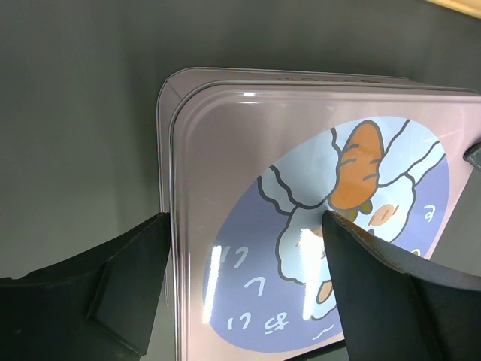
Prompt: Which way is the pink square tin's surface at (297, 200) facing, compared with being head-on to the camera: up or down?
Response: Down

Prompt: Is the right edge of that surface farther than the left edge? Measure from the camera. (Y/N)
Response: Y

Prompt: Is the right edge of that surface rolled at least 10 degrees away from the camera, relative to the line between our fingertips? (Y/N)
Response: Y

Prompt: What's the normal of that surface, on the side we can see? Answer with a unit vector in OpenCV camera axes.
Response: [0.34, 0.44, -0.83]

